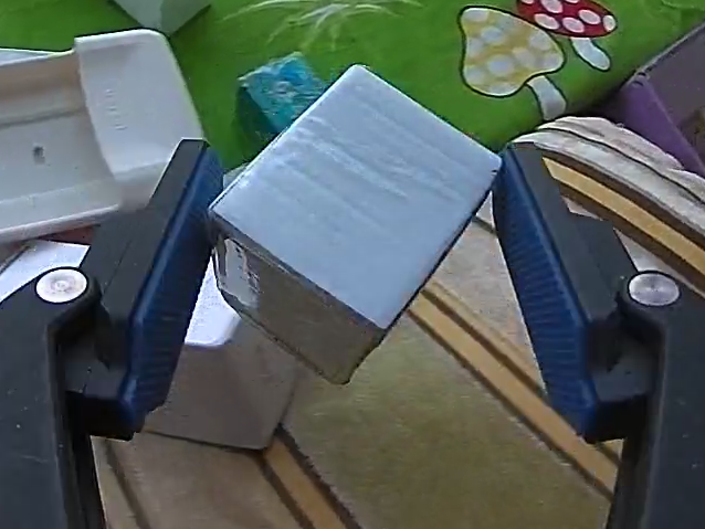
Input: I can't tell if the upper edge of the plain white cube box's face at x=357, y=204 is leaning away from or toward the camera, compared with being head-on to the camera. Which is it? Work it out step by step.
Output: Normal (right, down, forward): x=0.15, y=-0.32, z=-0.94
Result: away
